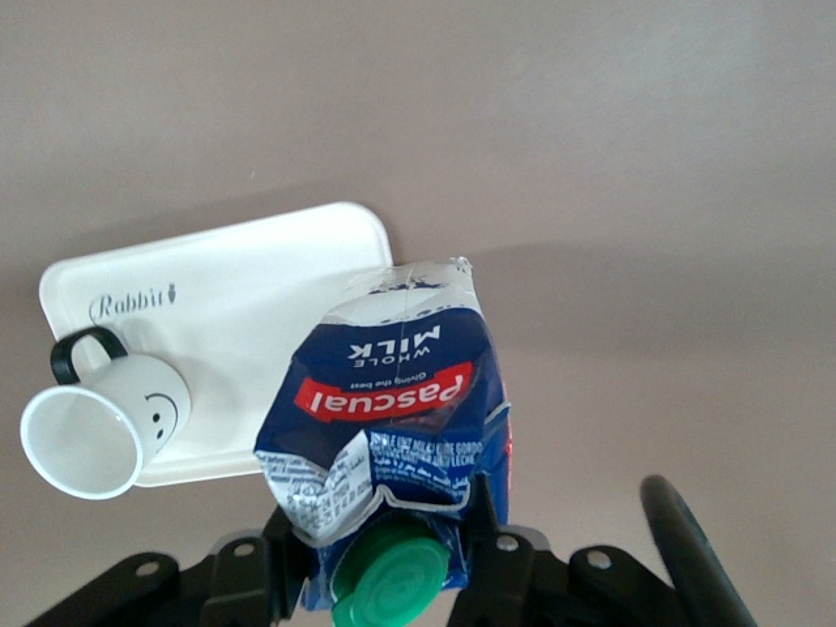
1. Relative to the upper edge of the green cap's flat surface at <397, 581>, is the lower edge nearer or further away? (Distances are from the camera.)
further away
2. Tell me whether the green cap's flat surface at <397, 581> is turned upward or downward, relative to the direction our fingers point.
down
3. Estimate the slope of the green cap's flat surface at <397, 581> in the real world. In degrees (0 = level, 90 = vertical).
23°
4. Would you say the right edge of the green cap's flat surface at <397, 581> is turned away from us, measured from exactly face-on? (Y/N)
Y
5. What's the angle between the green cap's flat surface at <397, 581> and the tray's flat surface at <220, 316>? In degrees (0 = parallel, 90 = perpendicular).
25°
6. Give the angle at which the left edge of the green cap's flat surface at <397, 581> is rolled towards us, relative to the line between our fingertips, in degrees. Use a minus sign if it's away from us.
18
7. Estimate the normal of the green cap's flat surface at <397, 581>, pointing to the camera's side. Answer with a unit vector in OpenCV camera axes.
(0.31, 0.34, -0.89)
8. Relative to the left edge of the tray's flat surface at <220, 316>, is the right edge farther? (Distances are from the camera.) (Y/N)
N
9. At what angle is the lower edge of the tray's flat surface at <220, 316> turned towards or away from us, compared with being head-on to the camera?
19° away
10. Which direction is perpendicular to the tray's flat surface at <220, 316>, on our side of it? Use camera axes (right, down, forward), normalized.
(-0.11, 0.28, -0.95)
